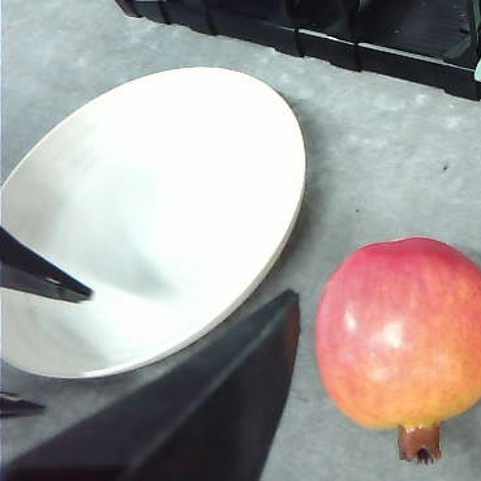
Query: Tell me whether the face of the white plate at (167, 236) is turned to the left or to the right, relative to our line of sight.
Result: left
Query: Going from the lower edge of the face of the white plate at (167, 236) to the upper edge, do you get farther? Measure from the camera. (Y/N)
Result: Y
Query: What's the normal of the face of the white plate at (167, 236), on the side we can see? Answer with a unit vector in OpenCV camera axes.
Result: (-0.46, -0.47, -0.75)
